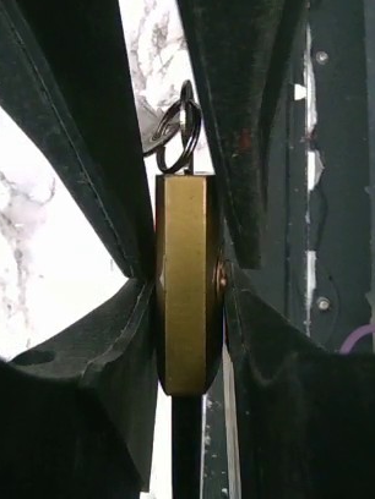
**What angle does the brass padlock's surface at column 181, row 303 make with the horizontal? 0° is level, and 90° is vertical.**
16°

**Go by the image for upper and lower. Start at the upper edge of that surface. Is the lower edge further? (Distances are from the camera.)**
Yes

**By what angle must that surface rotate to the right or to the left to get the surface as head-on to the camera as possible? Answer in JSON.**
{"turn": "right", "degrees": 7}

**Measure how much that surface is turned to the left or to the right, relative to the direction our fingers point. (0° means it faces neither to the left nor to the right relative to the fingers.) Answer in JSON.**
{"direction": "left", "degrees": 4}

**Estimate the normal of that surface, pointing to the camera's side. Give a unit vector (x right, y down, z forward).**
[-0.11, 0.17, -0.98]

